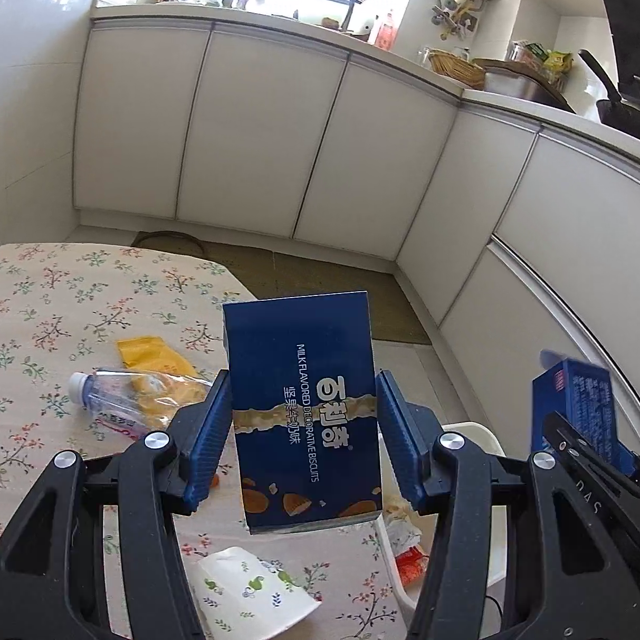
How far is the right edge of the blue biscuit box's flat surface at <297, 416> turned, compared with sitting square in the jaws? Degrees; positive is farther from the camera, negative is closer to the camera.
2

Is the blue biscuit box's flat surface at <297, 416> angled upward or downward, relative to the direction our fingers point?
upward

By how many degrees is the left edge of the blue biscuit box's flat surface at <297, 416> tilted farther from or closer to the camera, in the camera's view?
closer to the camera by 2 degrees

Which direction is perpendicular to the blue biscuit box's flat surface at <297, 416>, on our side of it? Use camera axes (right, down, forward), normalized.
x=0.10, y=-0.08, z=-0.99

